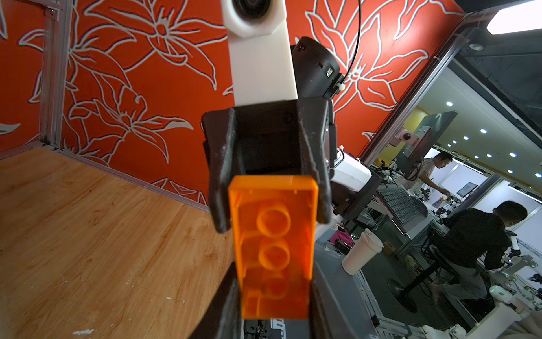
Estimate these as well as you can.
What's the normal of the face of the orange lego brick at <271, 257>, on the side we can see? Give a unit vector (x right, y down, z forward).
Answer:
(-0.01, 0.25, -0.97)
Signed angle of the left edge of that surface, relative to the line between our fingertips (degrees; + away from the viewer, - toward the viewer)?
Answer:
0
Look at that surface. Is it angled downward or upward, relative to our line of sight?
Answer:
Downward
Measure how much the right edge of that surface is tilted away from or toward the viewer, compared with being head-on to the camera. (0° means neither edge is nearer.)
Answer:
0 deg
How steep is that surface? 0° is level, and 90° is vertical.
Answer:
80 deg
